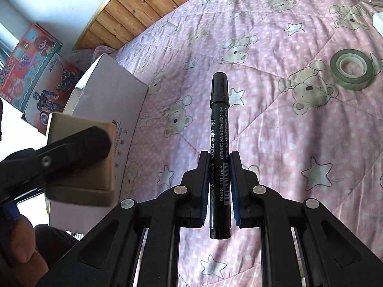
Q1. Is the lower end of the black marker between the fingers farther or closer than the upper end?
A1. Closer

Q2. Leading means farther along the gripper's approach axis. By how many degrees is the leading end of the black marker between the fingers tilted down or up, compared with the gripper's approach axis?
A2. Up by 43°

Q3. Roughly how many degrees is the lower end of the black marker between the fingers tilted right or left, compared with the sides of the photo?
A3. 0°

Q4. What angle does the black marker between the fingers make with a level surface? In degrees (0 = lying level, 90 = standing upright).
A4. 0°

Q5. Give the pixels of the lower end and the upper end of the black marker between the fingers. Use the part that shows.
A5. [220, 239] and [219, 72]

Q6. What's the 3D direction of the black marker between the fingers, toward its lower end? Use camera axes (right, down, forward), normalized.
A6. [-0.06, 0.93, -0.36]

